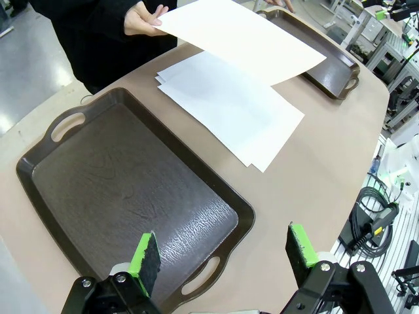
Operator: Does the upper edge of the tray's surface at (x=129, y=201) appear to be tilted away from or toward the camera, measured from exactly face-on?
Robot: away
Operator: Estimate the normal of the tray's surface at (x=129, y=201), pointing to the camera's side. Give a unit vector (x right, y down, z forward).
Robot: x=0.19, y=-0.43, z=-0.88
